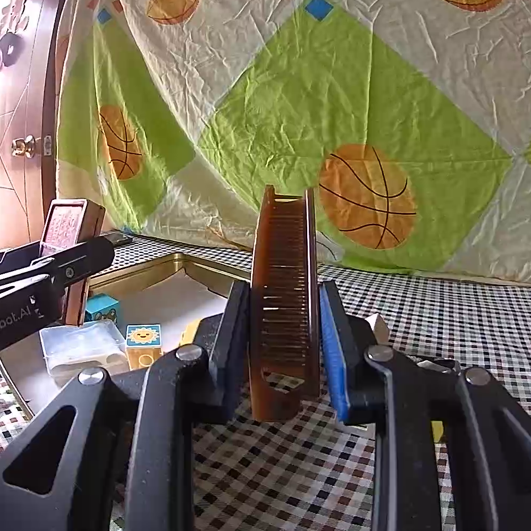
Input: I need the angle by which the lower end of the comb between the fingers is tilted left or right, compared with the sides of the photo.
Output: 0°.
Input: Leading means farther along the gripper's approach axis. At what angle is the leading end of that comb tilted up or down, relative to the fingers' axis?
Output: 38° up.
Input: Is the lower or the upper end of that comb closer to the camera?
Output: Lower.
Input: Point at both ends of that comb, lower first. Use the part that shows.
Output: (283,422) and (284,185)
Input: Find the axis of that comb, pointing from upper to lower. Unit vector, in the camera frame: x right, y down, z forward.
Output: [-0.03, 0.89, -0.46]
